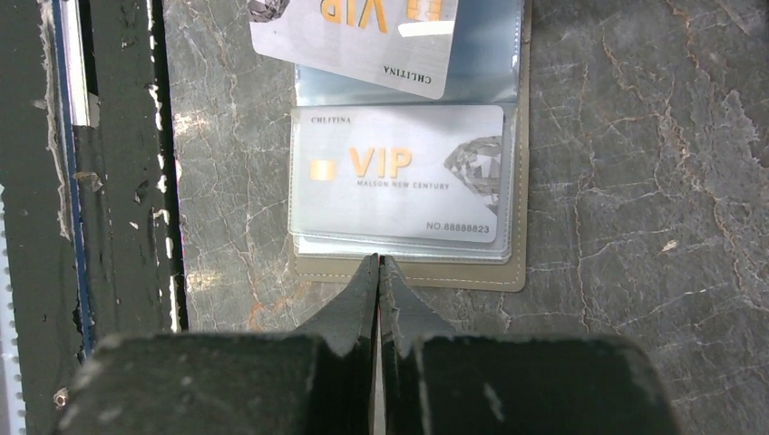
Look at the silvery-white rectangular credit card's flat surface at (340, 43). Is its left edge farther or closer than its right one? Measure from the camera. Farther
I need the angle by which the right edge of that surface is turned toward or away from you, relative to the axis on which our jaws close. 24° toward
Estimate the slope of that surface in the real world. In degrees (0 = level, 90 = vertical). 21°
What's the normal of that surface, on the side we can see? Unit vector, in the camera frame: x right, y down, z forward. (-0.41, 0.34, -0.84)
